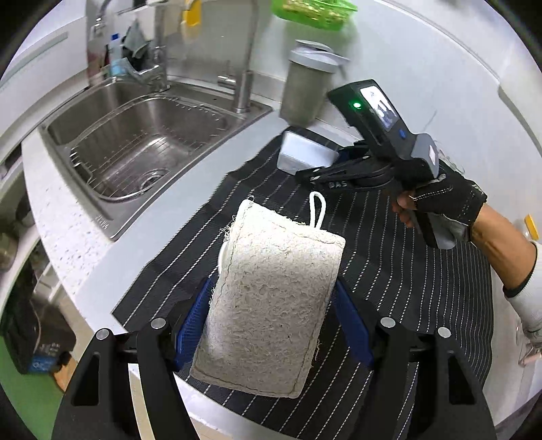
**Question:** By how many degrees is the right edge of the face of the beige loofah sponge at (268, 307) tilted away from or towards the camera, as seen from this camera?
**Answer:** 12 degrees away from the camera.

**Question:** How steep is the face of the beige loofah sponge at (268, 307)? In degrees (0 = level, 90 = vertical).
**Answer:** 17 degrees.

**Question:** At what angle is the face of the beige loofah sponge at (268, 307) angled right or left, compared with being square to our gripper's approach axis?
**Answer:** 15 degrees right.

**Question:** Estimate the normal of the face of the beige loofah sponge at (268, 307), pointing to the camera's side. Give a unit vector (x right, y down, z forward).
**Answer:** x=0.22, y=-0.29, z=-0.93

